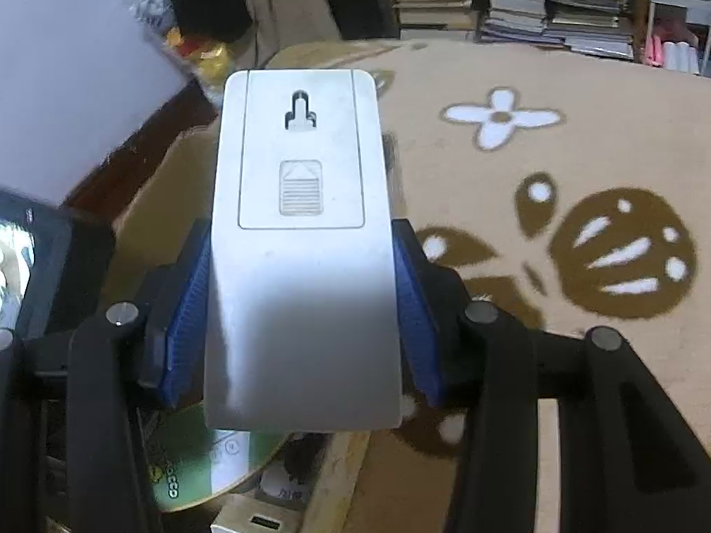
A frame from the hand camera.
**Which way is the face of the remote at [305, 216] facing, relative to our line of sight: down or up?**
Up.

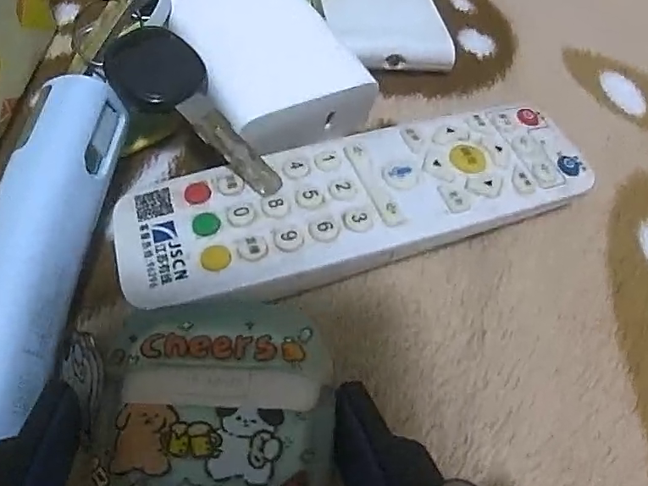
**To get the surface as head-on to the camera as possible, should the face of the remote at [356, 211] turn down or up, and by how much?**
Turn it 35 degrees down.

